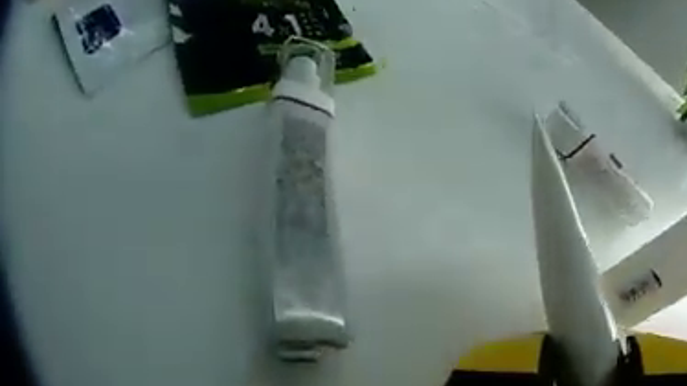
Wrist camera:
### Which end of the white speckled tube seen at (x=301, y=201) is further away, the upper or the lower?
Upper

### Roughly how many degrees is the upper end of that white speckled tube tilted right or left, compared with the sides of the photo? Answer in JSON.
{"direction": "left", "degrees": 2}

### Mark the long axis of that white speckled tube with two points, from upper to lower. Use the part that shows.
(x=311, y=40) and (x=323, y=360)

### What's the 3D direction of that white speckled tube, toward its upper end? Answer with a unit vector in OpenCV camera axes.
[-0.08, -0.84, 0.53]

